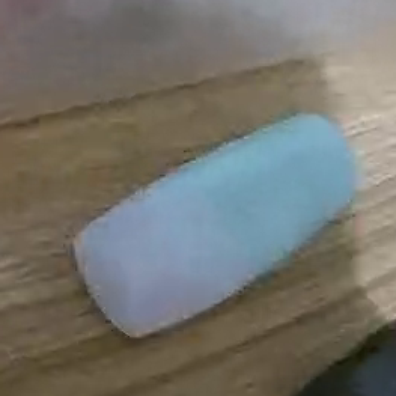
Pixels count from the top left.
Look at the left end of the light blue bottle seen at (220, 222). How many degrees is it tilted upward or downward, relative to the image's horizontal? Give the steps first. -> Ends: left (90, 298); right (347, 141)
Result: 31° down
